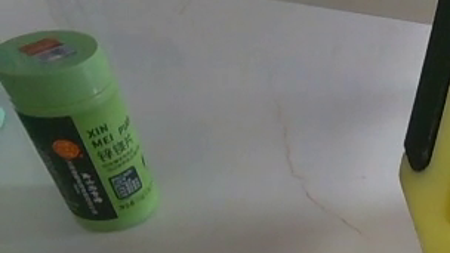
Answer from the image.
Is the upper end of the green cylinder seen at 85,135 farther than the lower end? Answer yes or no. no
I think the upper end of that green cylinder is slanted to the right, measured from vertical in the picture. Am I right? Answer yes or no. no
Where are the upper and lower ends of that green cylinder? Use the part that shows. 39,32 and 126,227
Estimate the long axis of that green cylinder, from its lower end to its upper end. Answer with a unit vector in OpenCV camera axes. [-0.17, -0.85, -0.51]
